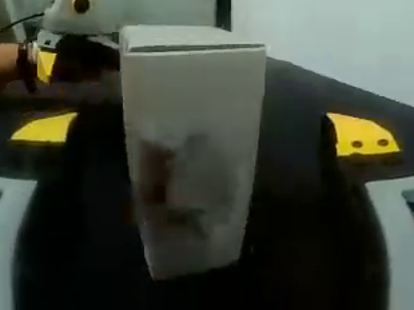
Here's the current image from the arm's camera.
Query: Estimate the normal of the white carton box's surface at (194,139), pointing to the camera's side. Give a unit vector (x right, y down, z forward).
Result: (0.30, 0.53, -0.79)
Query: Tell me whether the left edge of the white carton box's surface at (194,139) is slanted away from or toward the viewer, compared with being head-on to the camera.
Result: Toward.
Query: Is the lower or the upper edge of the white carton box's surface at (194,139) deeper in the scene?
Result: Lower.
